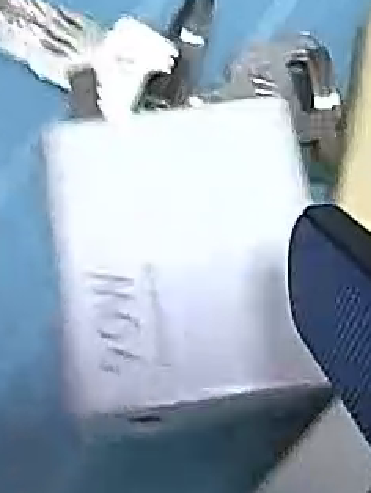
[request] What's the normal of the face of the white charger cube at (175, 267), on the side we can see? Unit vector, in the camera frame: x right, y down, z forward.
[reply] [0.04, -0.39, -0.92]
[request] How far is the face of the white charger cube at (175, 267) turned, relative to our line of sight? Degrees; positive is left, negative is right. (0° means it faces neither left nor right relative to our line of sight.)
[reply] -2
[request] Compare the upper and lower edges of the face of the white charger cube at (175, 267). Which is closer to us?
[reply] lower
